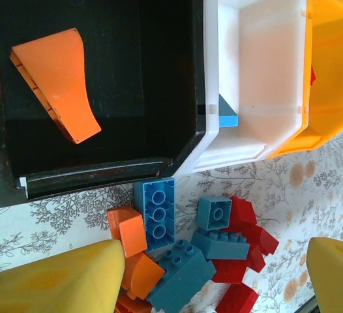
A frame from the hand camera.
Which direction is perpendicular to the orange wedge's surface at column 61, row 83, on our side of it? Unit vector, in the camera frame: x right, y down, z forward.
x=0.53, y=0.13, z=-0.84
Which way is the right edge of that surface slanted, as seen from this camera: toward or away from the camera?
Away from the camera
